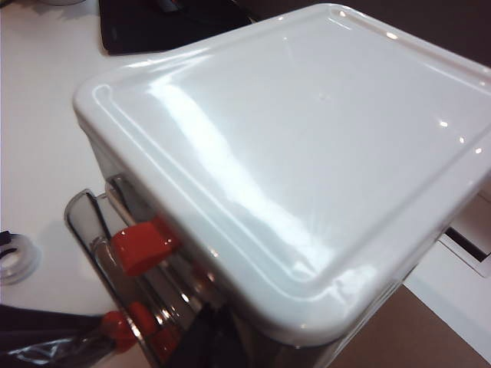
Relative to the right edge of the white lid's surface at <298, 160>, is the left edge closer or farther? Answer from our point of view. Closer
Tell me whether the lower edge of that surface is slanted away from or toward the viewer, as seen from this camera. Toward
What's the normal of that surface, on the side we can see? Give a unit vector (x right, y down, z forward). [0.08, -0.66, -0.74]
